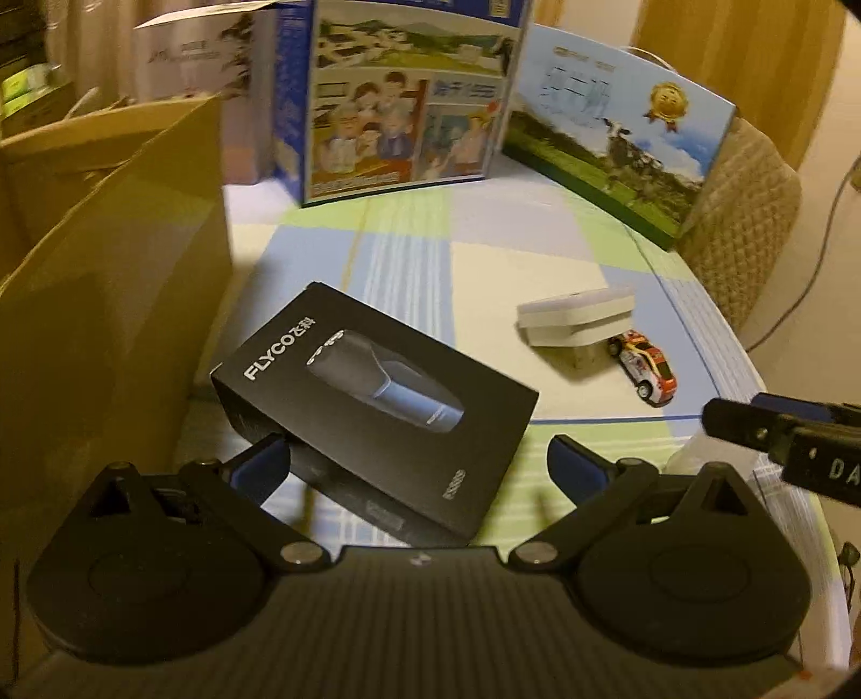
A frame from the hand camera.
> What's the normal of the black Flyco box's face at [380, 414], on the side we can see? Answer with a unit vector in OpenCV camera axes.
[0.18, -0.63, -0.76]
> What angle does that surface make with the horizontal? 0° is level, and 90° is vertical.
2 deg
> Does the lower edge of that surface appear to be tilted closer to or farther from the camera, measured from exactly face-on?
closer to the camera
